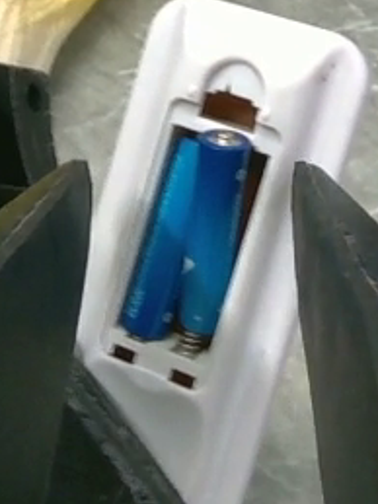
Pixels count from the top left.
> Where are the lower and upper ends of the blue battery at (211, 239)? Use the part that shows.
(192, 352) and (229, 130)
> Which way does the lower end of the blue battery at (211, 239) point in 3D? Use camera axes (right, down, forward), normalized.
x=-0.15, y=0.95, z=0.28
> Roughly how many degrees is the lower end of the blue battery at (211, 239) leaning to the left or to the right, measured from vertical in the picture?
9° left
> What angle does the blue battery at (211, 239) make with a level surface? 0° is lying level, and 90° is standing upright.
33°
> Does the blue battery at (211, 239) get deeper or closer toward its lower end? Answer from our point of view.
deeper
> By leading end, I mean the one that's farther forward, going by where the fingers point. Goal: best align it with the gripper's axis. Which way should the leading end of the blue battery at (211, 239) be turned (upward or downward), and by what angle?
turn it 44° down
